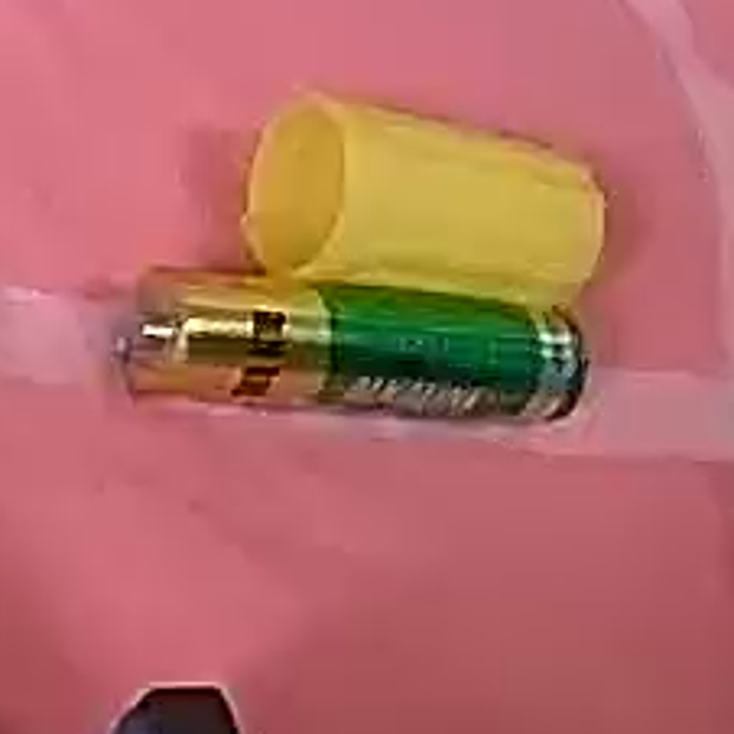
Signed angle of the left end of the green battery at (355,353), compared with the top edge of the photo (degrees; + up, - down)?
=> 4
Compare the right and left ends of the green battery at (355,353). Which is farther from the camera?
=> Right
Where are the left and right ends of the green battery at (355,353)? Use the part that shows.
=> (121,338) and (587,367)
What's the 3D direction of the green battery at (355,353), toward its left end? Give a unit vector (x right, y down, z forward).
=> (-0.85, -0.05, -0.53)
